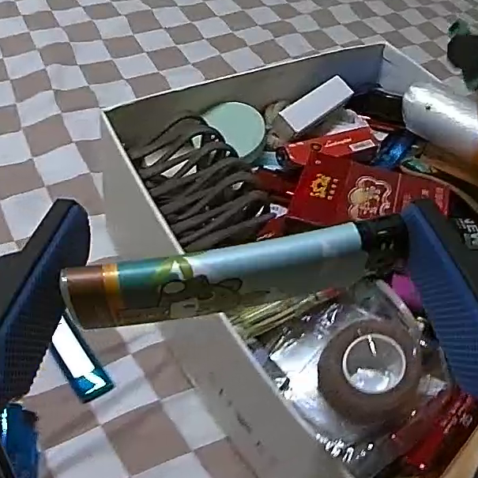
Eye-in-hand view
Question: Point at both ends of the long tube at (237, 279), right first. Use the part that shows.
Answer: (409, 238) and (63, 302)

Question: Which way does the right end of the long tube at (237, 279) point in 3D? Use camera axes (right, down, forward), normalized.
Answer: x=0.96, y=-0.17, z=0.20

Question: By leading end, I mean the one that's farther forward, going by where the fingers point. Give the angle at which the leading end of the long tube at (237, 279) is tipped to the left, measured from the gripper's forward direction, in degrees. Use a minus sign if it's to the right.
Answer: -75

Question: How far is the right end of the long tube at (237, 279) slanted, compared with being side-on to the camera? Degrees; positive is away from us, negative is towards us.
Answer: 12

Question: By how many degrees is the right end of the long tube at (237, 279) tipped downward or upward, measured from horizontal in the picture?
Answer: 10° upward

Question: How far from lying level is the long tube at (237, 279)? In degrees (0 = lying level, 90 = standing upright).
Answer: 5°

